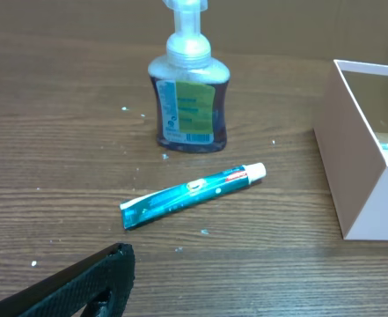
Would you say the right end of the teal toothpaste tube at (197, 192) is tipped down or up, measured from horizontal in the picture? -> Up.
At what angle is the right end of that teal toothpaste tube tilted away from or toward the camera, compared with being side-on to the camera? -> Away from the camera by 7 degrees.
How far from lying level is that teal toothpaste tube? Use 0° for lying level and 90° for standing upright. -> 4 degrees.
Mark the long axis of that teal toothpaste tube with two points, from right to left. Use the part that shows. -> (265, 169) and (121, 218)
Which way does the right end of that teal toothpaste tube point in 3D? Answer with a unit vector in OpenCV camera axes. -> (0.95, -0.29, 0.14)
